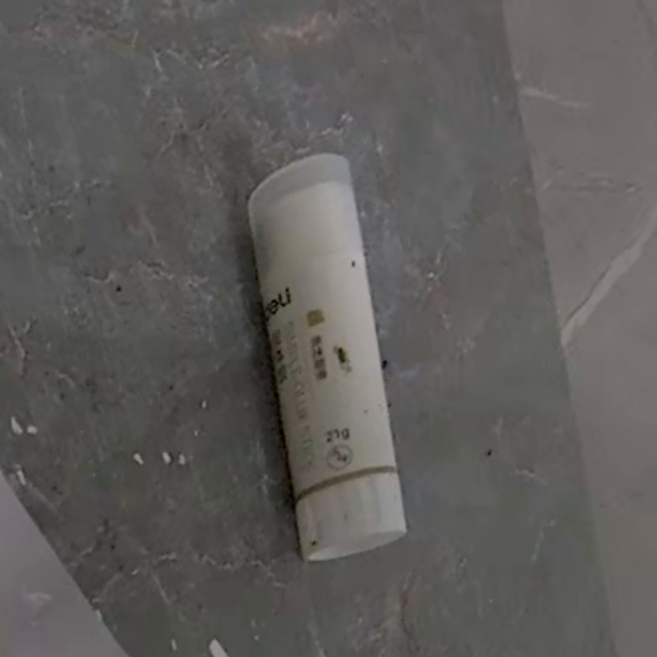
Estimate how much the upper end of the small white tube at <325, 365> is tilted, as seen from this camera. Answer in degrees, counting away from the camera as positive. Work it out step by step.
Ends: upper <295, 161>; lower <352, 554>
Axis, lower to upper (right, down, forward): (-0.23, -0.92, 0.31)
Result: 17

